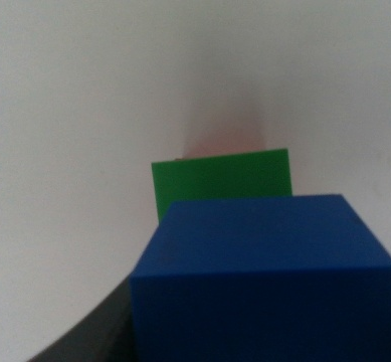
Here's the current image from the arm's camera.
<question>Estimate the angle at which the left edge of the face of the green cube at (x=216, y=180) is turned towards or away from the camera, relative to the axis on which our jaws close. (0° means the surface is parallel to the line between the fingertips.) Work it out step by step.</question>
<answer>Normal (right, down, forward): [-0.09, 0.04, -1.00]
Line between the fingertips: [0.99, -0.05, -0.12]
Result: 2 deg towards the camera</answer>
